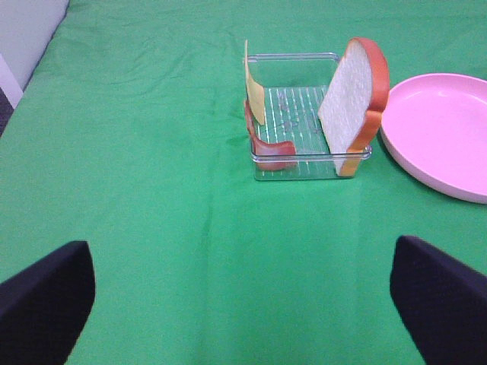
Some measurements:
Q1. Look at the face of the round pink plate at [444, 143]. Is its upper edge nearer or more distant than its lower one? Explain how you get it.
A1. Normal (right, down, forward): (0.03, -0.58, -0.82)
Result: More distant

